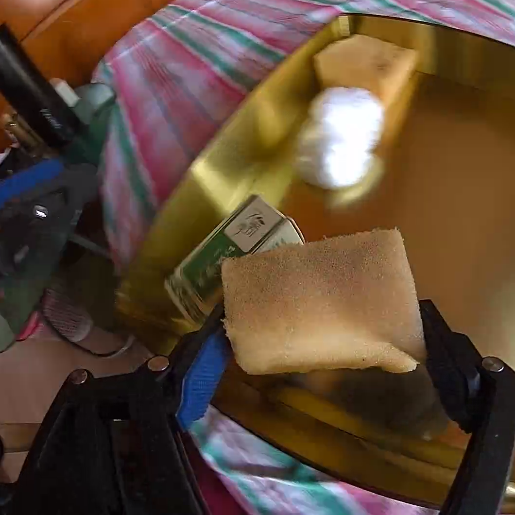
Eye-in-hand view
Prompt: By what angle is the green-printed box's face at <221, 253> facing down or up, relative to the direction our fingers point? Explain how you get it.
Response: Normal (right, down, forward): [-0.35, -0.38, -0.86]
Fingers: [0.21, -0.36, 0.91]
Result: 44 degrees up

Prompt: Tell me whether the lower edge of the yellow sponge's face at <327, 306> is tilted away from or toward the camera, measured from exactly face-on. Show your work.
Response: Normal (right, down, forward): [-0.20, -0.37, -0.91]
Result: toward

